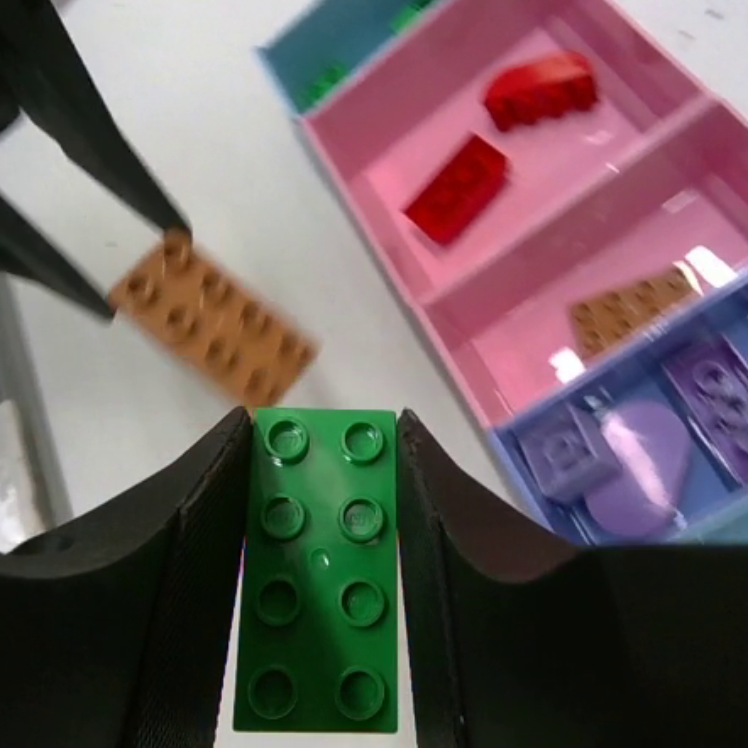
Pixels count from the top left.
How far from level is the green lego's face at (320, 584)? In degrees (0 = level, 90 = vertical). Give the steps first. Normal (right, down, forward): x=0.04, y=-0.32, z=-0.95
Up: x=-0.44, y=-0.22, z=-0.87
Result: 29 deg
